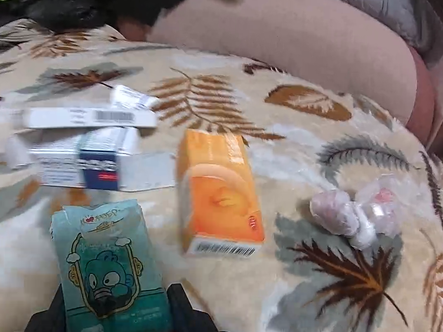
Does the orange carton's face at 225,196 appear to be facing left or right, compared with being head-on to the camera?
Right
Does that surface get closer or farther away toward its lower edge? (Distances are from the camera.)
Closer
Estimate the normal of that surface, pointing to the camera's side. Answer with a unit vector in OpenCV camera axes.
x=0.26, y=-0.69, z=-0.67
